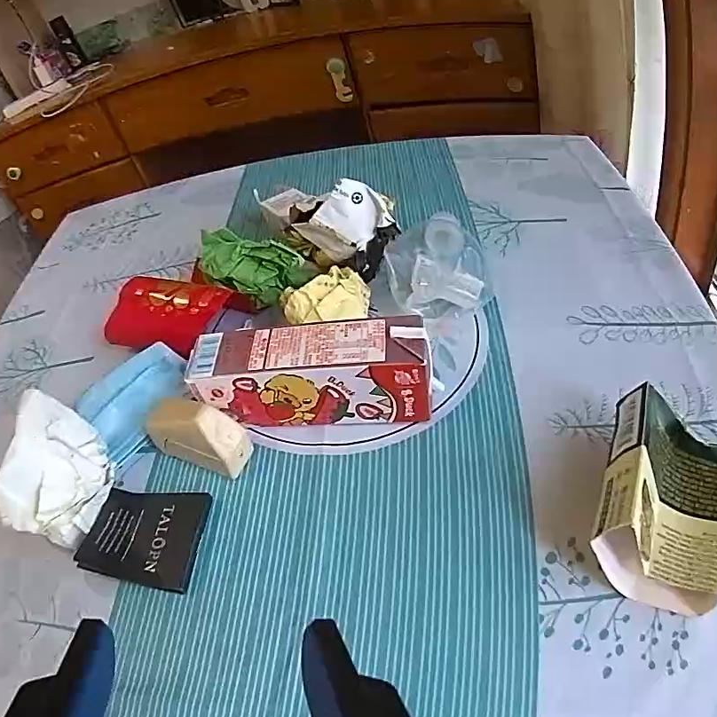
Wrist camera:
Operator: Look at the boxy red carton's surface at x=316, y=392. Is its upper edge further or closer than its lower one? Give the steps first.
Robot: Normal (right, down, forward): (-0.04, 0.72, -0.69)
Result: closer
